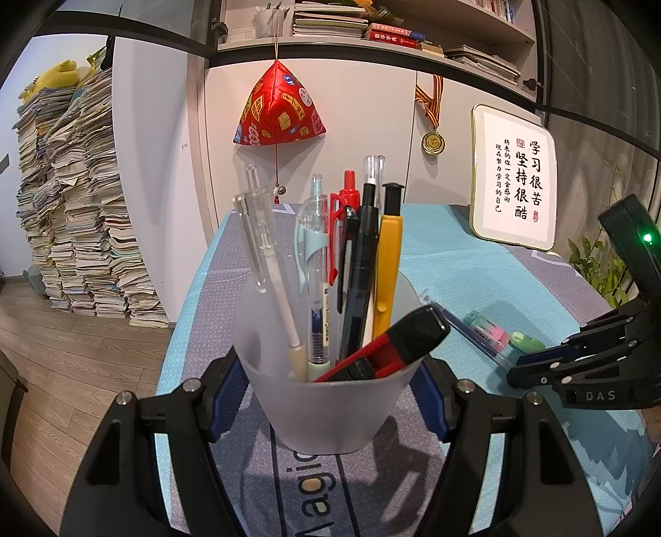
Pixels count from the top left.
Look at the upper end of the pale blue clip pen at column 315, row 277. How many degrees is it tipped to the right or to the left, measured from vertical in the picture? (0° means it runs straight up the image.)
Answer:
2 degrees left.
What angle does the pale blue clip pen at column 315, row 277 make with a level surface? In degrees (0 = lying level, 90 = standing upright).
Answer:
57 degrees.
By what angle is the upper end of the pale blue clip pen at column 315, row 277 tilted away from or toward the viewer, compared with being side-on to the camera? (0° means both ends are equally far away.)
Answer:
6 degrees toward.
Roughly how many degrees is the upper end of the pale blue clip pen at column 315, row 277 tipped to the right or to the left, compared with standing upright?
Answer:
3 degrees left.
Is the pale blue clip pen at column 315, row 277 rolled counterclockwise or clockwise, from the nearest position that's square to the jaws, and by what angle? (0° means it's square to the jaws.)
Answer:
2 degrees CCW.
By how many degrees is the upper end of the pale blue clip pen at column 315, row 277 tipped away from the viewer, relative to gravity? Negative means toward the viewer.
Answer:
33
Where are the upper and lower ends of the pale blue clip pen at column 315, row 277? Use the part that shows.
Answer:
column 312, row 174 and column 320, row 380
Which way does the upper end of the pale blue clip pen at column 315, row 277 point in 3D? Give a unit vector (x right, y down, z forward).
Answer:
x=-0.03, y=-1.00, z=-0.05
